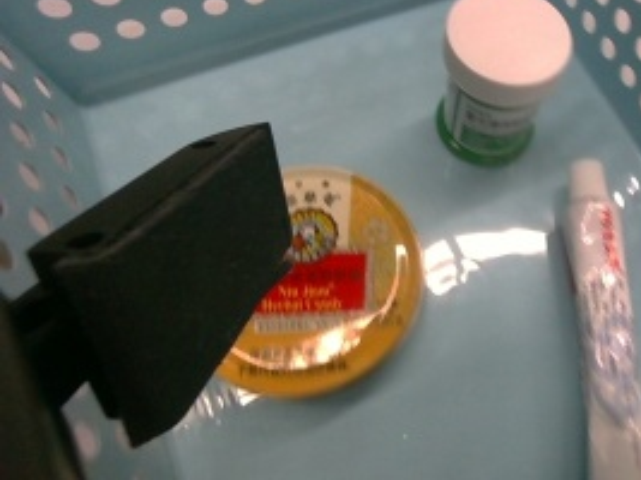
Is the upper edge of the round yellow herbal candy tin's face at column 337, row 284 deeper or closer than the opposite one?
Deeper.

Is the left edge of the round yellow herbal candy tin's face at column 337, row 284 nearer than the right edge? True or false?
False.

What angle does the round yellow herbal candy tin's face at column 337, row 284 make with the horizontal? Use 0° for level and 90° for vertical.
1°.

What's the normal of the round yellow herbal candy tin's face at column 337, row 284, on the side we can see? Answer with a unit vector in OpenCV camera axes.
(-0.18, -0.32, -0.93)

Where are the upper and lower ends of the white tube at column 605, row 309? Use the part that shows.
column 587, row 159 and column 625, row 479

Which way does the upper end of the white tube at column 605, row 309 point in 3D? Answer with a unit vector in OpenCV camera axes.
(0.09, -0.94, 0.32)

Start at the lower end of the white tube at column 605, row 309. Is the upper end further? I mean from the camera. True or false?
True.

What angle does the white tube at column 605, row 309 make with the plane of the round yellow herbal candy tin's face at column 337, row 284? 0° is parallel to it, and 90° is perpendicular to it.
1°.

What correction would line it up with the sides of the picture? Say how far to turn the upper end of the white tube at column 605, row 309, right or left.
Turn it right by 7°.

